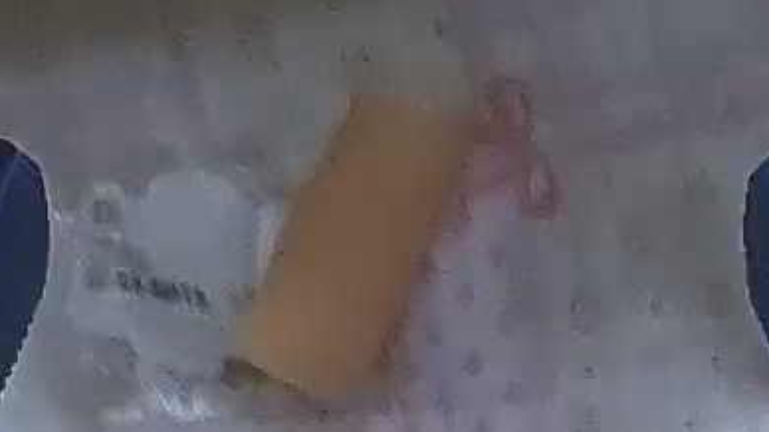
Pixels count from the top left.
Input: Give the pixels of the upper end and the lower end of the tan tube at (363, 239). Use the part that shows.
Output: (437, 79) and (288, 399)
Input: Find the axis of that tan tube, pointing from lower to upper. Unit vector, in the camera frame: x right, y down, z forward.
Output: (0.41, -0.91, 0.04)
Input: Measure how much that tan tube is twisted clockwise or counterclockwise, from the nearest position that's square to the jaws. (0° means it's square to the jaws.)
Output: 29 degrees CW
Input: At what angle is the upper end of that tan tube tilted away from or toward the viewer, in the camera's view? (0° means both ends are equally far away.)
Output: 1 degree away
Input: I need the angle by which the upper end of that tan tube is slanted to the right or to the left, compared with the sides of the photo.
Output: 25 degrees right
